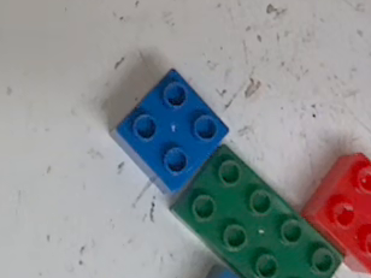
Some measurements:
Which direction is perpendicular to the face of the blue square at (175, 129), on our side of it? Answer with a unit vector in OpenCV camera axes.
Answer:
[0.11, -0.08, -0.99]
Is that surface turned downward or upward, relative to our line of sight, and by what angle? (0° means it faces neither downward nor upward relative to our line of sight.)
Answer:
Up by 5°.
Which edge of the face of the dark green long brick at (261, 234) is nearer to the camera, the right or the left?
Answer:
Left.
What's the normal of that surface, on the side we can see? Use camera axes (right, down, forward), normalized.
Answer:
[0.14, -0.06, -0.99]
